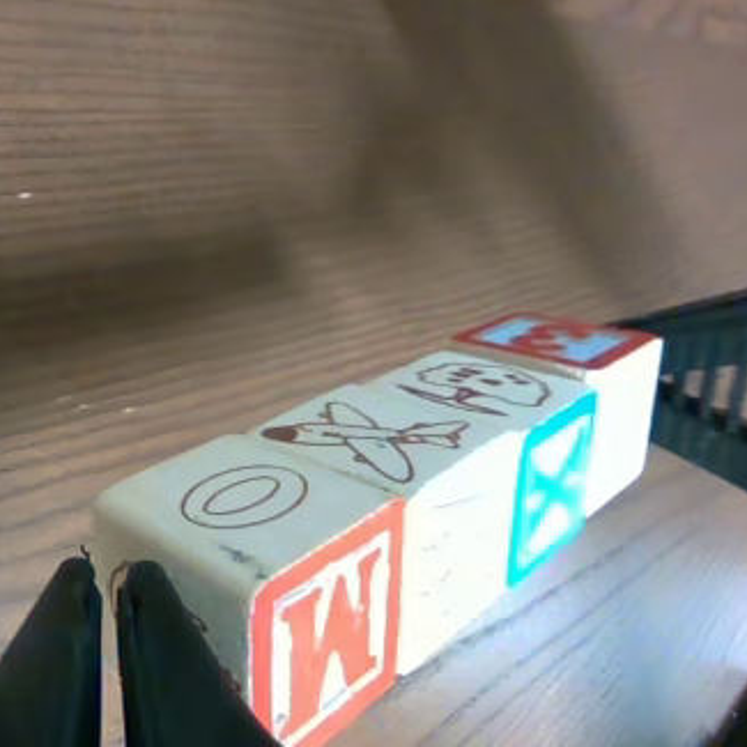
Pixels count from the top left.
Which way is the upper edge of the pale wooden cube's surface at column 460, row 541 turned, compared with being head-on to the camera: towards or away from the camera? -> towards
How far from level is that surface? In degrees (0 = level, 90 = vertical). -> 14°
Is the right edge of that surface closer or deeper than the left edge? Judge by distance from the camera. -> deeper
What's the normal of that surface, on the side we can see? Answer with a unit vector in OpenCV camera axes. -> (0.82, 0.20, -0.54)
